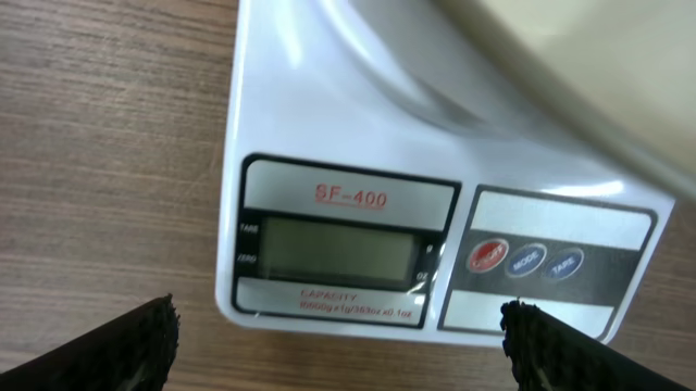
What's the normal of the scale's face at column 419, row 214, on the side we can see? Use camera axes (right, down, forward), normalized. [0.07, 0.27, -0.96]
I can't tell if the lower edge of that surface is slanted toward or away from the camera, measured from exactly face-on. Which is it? away
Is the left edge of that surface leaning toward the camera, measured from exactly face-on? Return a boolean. true
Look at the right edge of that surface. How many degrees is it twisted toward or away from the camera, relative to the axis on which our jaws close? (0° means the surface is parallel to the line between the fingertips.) away by 5°
